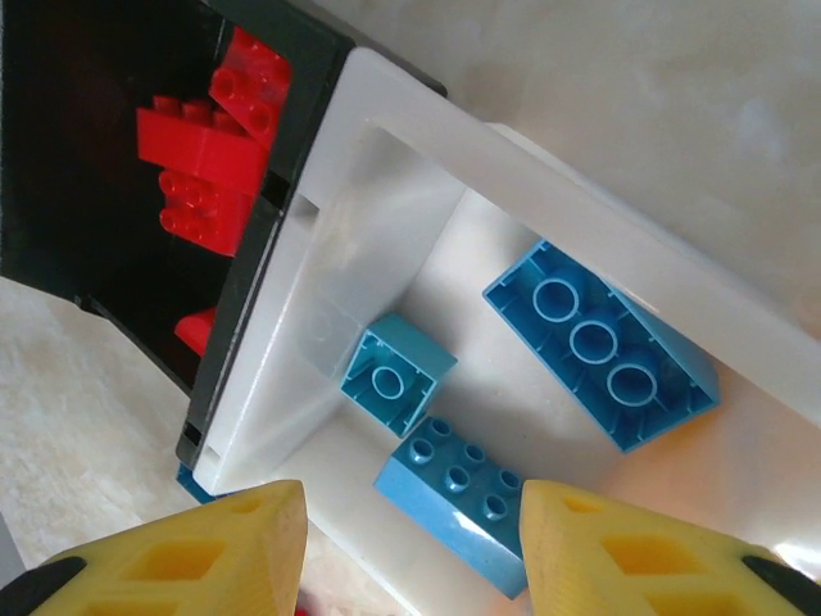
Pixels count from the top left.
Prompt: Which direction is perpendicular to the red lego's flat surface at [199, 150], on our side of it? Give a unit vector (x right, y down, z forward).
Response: x=-0.46, y=0.32, z=-0.83

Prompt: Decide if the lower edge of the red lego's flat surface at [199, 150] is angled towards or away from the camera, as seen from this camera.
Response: Away.

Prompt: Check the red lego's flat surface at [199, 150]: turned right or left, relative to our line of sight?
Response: Left.

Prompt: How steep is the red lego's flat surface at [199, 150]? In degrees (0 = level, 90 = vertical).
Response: 2 degrees.

